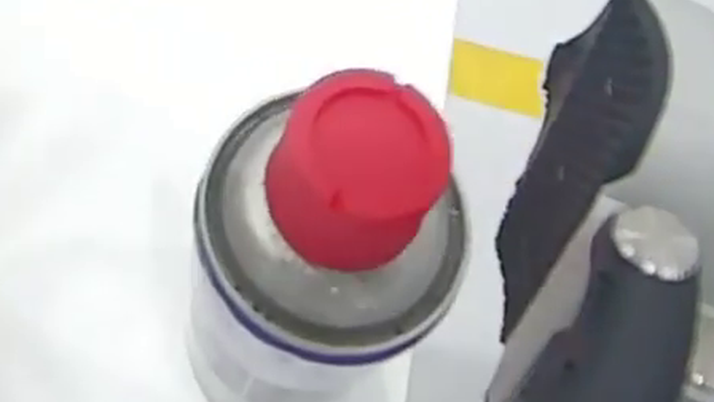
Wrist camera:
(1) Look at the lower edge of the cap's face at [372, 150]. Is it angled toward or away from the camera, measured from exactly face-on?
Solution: Toward.
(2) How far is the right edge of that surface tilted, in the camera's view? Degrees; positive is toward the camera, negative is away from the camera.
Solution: -7
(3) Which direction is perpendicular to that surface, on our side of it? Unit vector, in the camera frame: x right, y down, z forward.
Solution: [0.11, -0.20, -0.97]
